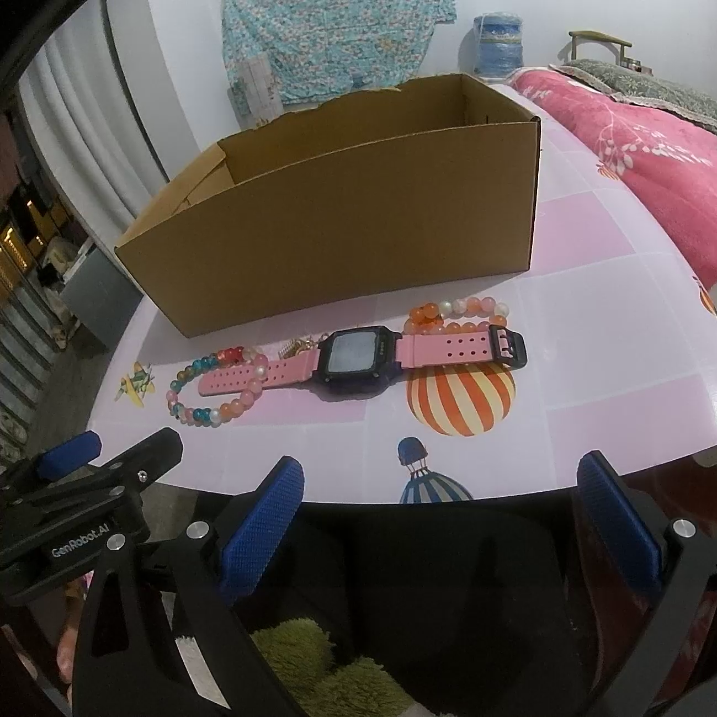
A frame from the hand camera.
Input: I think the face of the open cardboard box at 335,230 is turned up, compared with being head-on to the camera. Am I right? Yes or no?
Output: No
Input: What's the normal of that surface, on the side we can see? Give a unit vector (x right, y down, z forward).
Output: x=-0.02, y=0.84, z=-0.54
